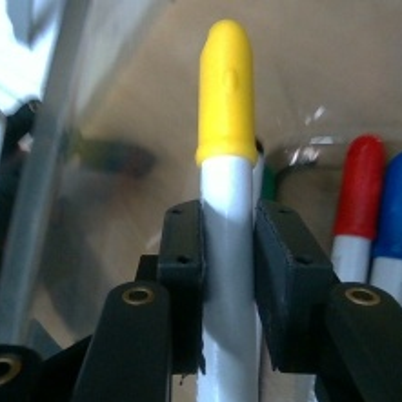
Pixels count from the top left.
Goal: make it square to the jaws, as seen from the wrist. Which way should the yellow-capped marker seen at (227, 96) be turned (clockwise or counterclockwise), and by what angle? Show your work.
Ends: upper (228, 19); lower (226, 166)
Axis, lower to upper (right, down, forward): x=0.03, y=-0.96, z=0.28
Fingers: x=-0.03, y=-0.27, z=0.96
Result: turn it CCW by 2°
